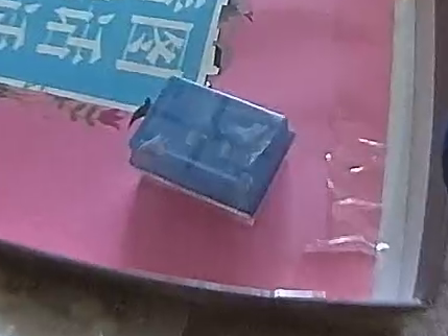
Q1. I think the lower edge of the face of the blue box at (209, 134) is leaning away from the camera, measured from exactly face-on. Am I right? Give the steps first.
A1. Normal (right, down, forward): (-0.08, -0.40, -0.91)
Result: no

